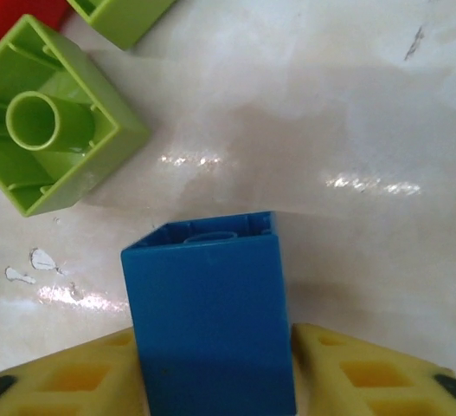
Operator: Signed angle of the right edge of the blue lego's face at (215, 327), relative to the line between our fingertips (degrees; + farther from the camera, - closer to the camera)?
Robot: -6
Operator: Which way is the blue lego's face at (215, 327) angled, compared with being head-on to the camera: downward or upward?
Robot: Down
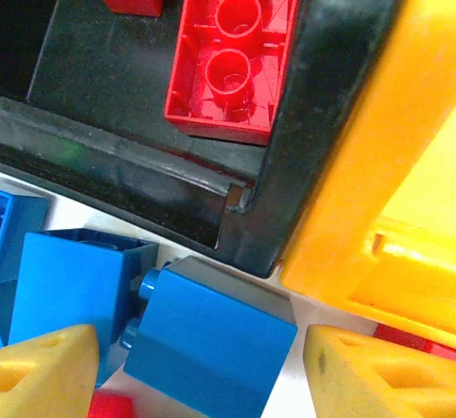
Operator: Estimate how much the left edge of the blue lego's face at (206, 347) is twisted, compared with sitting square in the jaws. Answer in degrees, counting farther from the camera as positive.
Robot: 12
